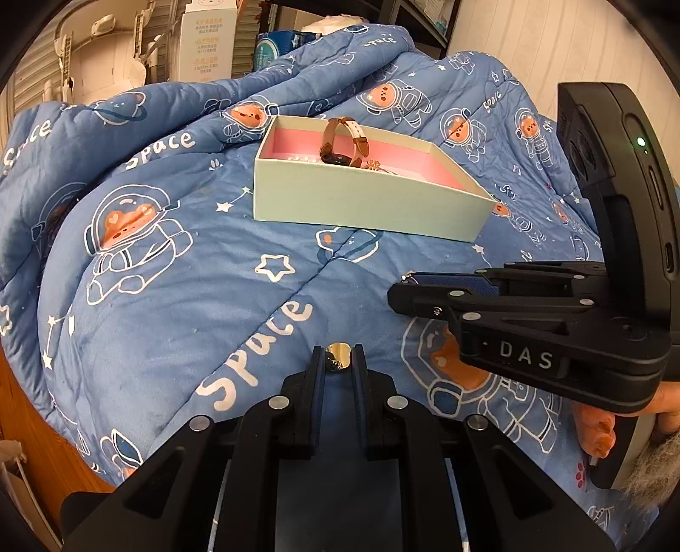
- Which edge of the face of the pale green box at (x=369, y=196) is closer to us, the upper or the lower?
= The upper edge
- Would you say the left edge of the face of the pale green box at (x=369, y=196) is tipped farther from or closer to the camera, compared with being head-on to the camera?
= Closer to the camera
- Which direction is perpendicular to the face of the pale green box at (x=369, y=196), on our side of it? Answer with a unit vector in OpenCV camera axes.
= (0.13, 0.72, -0.68)
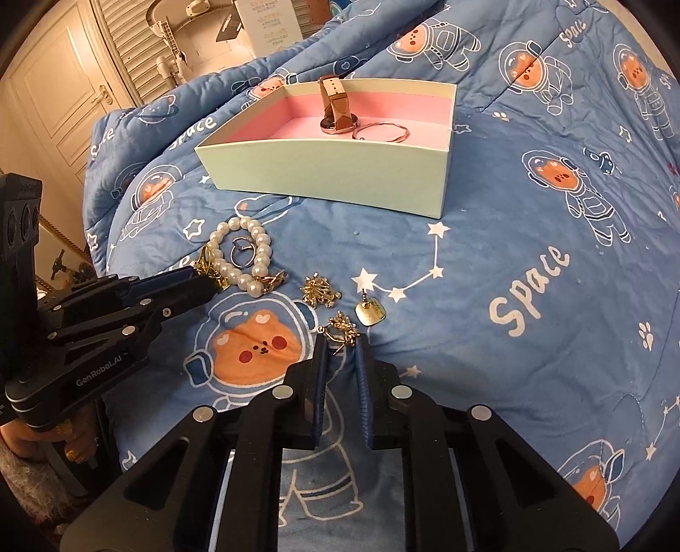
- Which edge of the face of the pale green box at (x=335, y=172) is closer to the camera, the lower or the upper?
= The upper edge
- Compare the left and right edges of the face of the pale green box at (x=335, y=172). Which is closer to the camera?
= The right edge
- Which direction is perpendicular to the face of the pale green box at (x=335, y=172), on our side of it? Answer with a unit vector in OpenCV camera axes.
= (-0.38, 0.80, -0.46)
